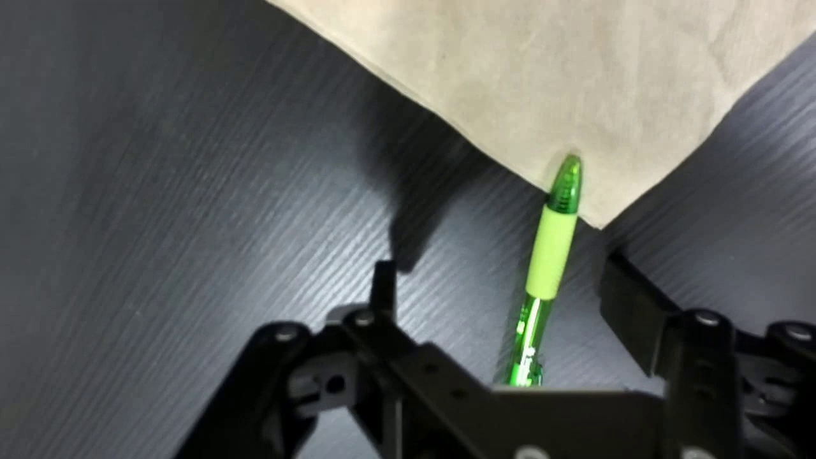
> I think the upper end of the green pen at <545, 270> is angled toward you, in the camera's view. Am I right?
Yes.
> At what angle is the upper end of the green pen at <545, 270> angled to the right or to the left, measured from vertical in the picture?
Right by 14°.
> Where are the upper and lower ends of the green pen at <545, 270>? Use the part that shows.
<574, 154> and <516, 387>
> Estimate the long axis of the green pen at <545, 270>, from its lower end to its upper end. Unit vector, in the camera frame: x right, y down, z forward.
[0.08, -0.89, -0.46]
